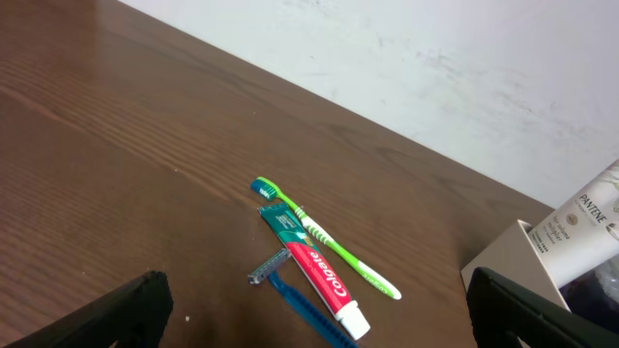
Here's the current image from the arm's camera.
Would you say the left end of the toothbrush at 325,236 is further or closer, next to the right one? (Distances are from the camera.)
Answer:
further
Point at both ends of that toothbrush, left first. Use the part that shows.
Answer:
257,176 and 398,301
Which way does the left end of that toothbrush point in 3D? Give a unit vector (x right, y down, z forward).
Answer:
[-0.73, -0.60, 0.32]
